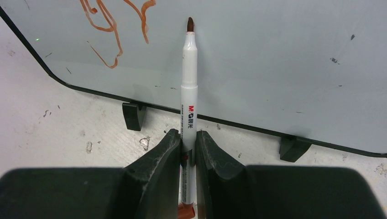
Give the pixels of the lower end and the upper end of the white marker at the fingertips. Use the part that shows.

x=187, y=204 and x=190, y=17

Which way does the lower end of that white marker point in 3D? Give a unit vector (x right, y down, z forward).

(-0.02, 0.93, 0.36)

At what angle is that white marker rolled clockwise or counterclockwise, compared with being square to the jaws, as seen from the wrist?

1 deg clockwise.

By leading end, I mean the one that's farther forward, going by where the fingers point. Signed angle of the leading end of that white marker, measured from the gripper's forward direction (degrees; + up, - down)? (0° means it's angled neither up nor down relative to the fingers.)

61

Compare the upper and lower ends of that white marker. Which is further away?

The lower end.

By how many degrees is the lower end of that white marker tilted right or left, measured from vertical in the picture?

1 deg left.

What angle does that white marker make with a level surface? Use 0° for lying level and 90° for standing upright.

26 deg.

